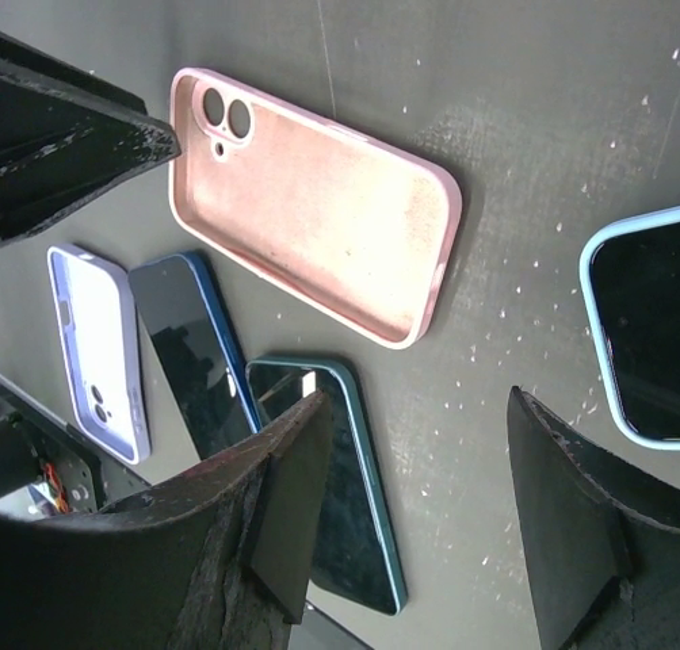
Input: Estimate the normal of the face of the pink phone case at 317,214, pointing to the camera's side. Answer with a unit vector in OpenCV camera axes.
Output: (-0.64, 0.29, -0.71)
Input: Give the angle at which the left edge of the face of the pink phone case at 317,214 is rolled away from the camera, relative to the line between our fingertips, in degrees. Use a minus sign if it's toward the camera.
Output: 31
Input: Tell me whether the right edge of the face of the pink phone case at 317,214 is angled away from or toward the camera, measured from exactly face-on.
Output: Toward the camera.
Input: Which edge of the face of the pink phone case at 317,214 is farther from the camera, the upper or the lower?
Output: The lower edge.
